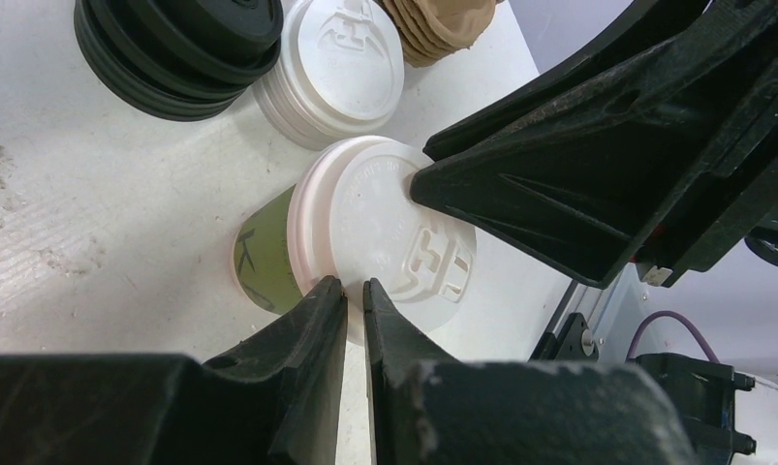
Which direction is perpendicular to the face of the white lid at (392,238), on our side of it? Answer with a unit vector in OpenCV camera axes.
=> [0.58, -0.14, -0.80]
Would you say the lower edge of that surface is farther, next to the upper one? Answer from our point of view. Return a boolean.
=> False
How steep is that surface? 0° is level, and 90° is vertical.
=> 6 degrees.
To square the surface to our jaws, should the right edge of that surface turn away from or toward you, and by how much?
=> Turn it 33 degrees toward me.
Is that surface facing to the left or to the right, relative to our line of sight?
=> Right.
